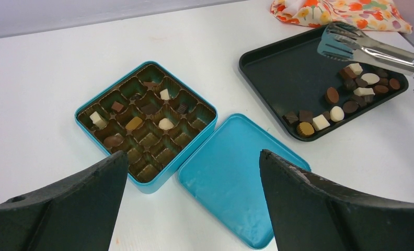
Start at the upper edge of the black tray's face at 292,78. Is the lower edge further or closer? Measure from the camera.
closer
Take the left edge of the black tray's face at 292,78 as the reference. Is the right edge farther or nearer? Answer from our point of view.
farther
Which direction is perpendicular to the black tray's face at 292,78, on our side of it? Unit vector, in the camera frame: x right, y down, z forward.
[0.12, -0.47, -0.87]
